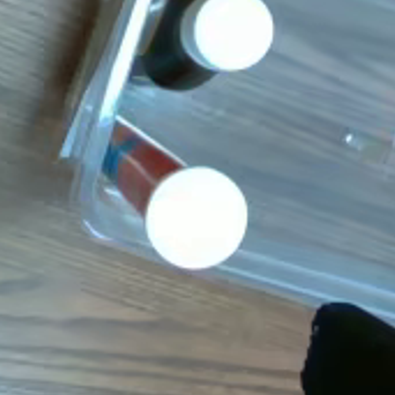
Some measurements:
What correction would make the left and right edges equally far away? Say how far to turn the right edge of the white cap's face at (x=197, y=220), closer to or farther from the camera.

Turn it 16 degrees closer to the camera.

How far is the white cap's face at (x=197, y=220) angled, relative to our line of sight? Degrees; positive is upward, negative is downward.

-18

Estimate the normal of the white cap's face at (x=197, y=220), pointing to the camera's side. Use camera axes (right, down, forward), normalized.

x=0.27, y=0.26, z=-0.93

